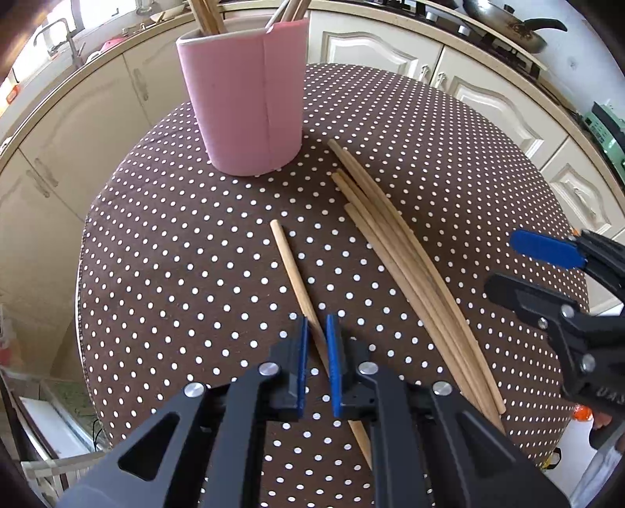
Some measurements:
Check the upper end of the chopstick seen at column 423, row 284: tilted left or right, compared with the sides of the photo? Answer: left
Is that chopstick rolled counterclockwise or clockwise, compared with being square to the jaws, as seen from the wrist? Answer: counterclockwise
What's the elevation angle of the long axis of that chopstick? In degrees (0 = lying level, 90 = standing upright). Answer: 0°
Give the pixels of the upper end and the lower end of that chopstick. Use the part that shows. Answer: column 323, row 146 and column 496, row 433
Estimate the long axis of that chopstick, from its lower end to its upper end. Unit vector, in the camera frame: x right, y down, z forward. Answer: x=-0.46, y=-0.81, z=0.35
